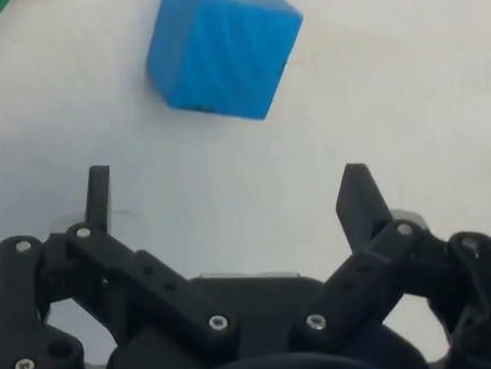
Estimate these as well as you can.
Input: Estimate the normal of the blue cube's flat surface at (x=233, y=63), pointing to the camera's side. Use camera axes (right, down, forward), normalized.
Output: [0.29, 0.59, -0.75]
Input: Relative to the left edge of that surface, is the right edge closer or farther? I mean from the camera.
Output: farther
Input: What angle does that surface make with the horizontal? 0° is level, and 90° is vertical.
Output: 6 degrees
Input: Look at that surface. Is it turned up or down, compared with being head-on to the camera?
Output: down
